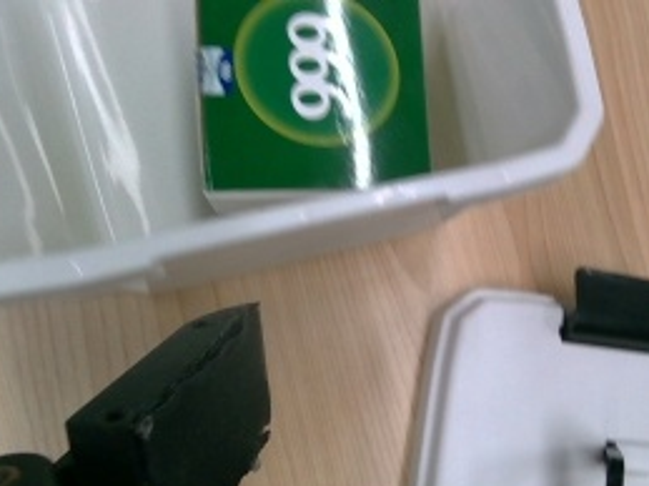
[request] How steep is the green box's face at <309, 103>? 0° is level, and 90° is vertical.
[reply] 4 deg.
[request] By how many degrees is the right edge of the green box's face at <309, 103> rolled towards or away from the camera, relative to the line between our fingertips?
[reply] 12 deg away from the camera.
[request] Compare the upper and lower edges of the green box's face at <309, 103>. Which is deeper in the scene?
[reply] The upper edge.
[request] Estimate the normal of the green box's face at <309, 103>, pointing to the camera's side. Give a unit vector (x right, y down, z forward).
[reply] (-0.02, -0.13, -0.99)
